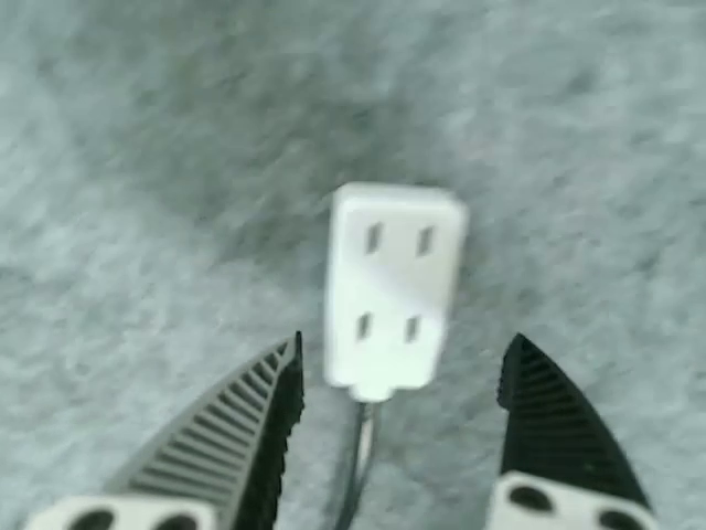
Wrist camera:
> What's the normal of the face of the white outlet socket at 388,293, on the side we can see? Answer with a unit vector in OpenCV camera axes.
x=0.02, y=0.38, z=-0.93
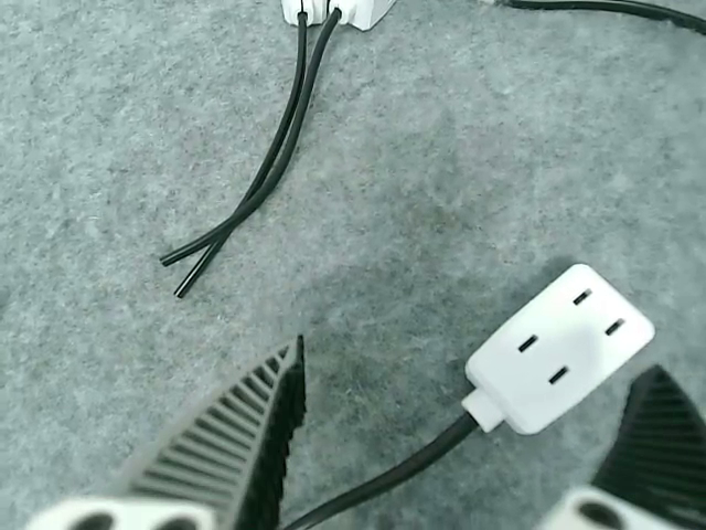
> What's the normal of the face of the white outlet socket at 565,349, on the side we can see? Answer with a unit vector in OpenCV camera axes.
x=-0.19, y=-0.31, z=-0.93
